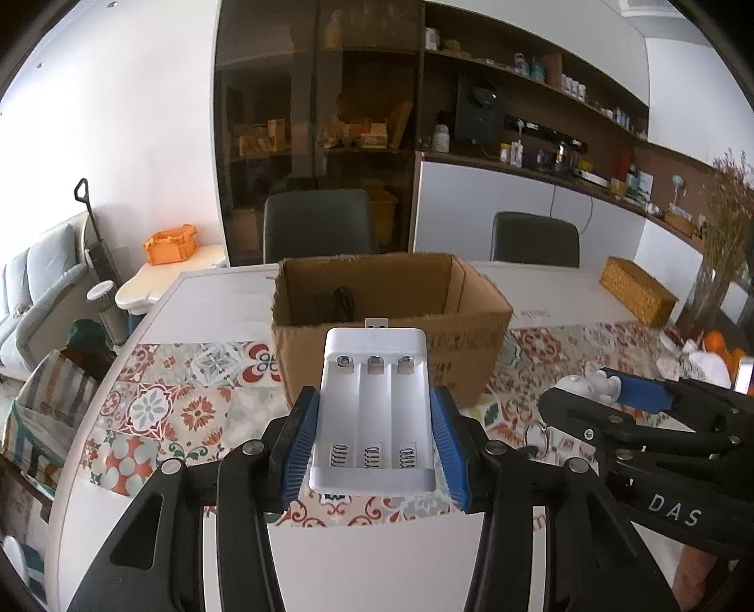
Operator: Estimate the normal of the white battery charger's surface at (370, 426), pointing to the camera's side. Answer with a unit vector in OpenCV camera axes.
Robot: x=0.07, y=-0.70, z=-0.71
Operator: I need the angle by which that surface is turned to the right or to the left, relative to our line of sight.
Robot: 3 degrees right.
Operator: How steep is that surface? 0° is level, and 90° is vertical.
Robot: 12 degrees.
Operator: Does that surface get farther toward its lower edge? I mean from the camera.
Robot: No.
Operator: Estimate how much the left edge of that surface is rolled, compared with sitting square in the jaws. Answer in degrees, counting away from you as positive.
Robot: -3
